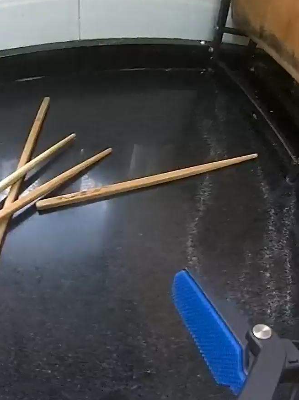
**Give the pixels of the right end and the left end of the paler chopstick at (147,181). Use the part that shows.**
(257,155) and (36,207)

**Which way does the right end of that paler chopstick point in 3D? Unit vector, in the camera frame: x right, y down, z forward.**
x=0.90, y=-0.22, z=0.38

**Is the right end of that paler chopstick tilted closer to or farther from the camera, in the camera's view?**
Farther from the camera.

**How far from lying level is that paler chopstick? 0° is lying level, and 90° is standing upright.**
0°.

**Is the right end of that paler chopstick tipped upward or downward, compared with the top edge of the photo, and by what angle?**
13° upward.

